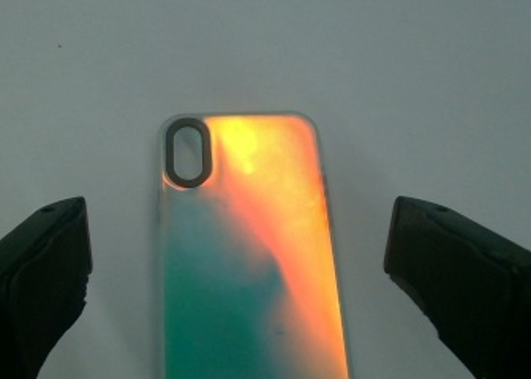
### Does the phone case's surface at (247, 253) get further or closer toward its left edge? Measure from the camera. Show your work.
Normal (right, down, forward): x=0.23, y=-0.29, z=-0.93
Result: closer

